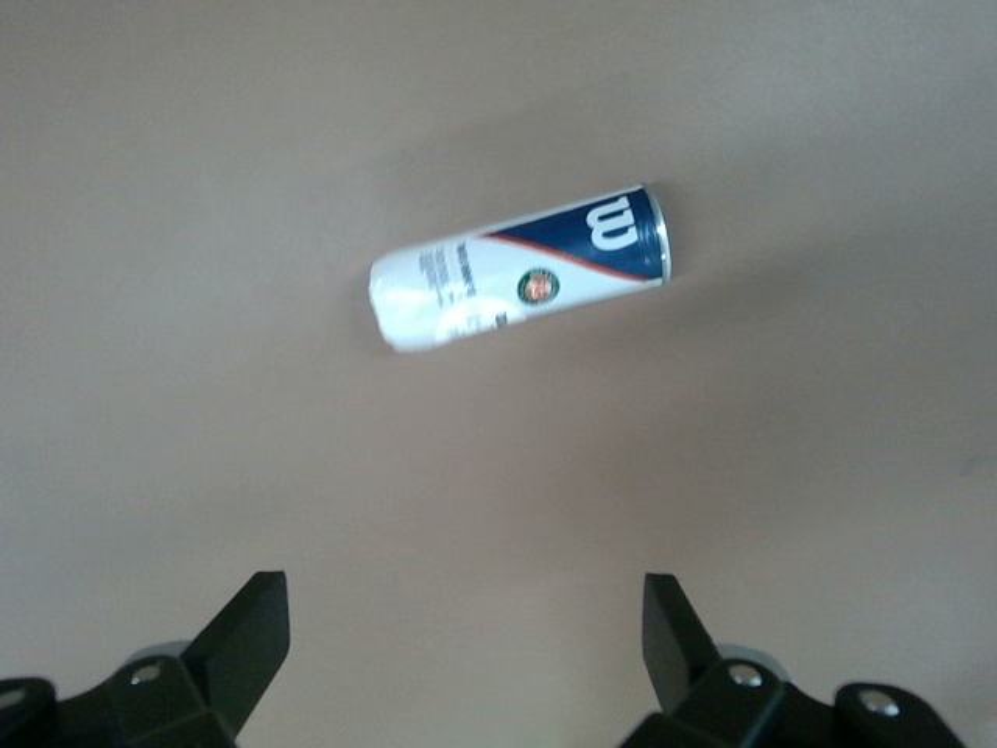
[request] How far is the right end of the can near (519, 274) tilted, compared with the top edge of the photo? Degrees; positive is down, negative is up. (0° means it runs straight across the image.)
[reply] -16
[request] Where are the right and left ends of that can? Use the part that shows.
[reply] (667, 231) and (376, 317)
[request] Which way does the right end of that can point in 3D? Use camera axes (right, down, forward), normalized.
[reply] x=0.96, y=-0.27, z=-0.11
